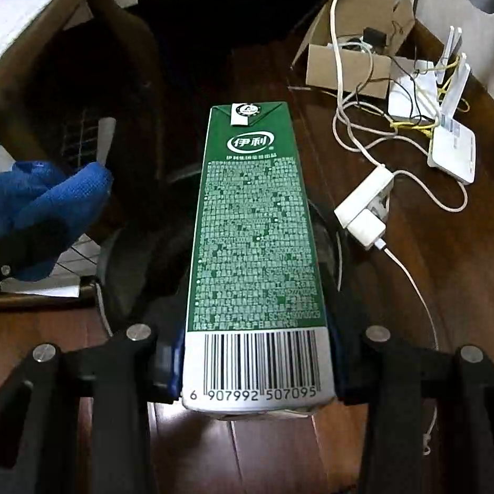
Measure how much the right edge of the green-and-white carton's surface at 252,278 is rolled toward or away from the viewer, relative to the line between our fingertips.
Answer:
Toward by 3°.
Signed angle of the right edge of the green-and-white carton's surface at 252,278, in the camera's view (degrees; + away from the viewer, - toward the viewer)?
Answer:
-3
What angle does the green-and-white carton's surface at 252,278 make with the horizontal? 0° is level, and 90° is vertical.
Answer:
9°.
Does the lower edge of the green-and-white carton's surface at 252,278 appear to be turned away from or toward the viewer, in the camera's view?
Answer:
Toward.
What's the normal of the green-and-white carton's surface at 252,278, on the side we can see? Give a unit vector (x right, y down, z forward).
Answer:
[-0.07, -0.53, -0.85]
